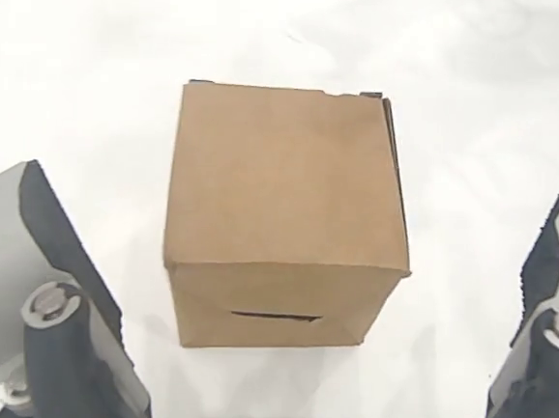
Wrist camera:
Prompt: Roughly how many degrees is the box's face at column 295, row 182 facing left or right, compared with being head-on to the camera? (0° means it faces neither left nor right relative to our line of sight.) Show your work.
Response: Normal (right, down, forward): x=0.06, y=-0.53, z=-0.84
Result: right by 6 degrees

